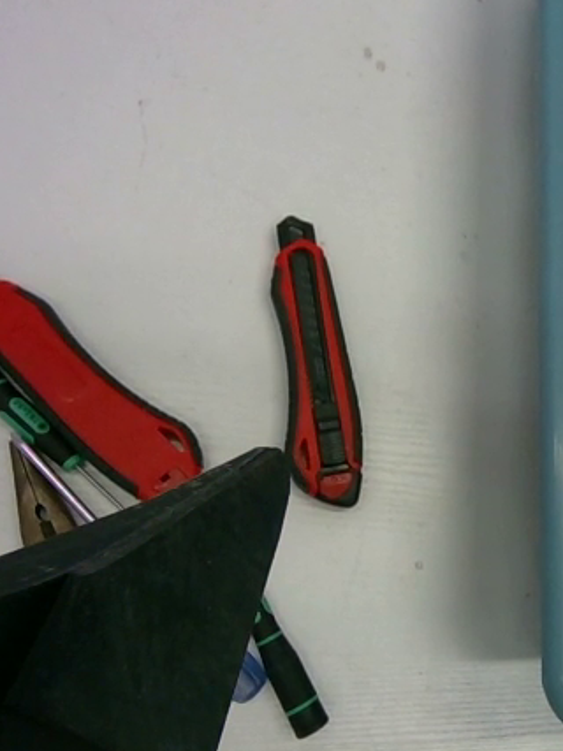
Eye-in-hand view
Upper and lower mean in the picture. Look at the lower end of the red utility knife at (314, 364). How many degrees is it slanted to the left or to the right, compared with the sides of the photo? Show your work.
Ends: lower (338, 507); upper (291, 217)
Result: right by 9°
